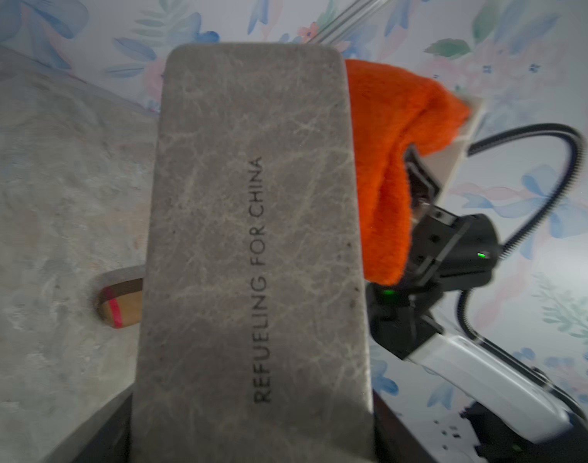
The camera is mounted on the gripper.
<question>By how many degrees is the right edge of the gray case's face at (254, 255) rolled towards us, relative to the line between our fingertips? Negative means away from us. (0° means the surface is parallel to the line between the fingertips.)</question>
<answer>0</answer>
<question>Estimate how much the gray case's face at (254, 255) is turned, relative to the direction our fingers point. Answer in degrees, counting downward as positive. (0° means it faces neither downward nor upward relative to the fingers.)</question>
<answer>-42</answer>
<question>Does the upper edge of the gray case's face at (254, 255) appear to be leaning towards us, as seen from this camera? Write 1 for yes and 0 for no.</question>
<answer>0</answer>
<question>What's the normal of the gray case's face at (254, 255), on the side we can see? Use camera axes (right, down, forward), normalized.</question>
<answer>[0.15, -0.28, -0.95]</answer>
